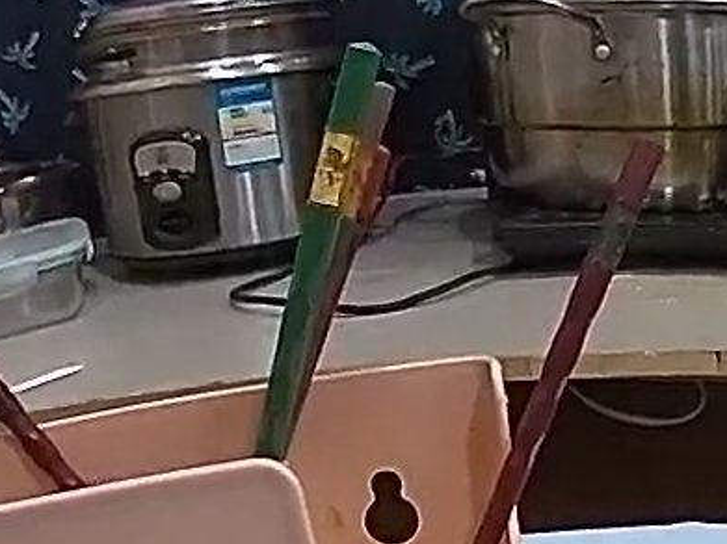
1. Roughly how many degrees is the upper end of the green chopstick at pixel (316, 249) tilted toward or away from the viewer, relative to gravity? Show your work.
Ends: upper (365, 43); lower (270, 458)
Axis, lower to upper (right, down, forward): x=0.22, y=-0.96, z=-0.16
Up: x=-0.14, y=-0.97, z=-0.21
Result: away from the viewer by 1°
